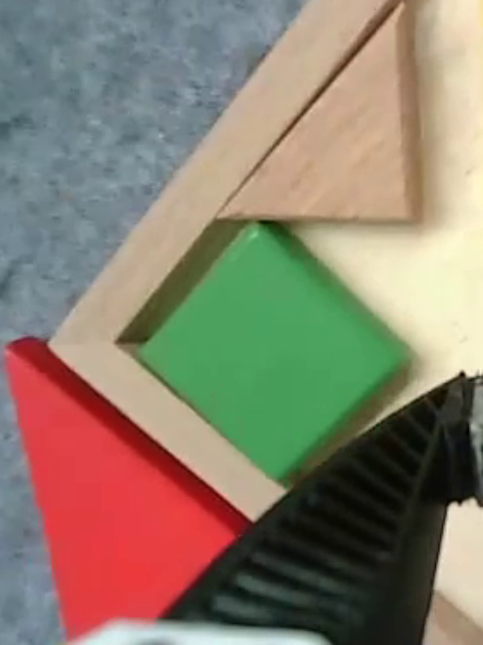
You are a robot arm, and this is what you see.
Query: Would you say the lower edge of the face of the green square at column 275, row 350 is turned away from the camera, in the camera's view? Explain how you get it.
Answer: Normal (right, down, forward): [-0.45, 0.24, -0.86]
Result: yes
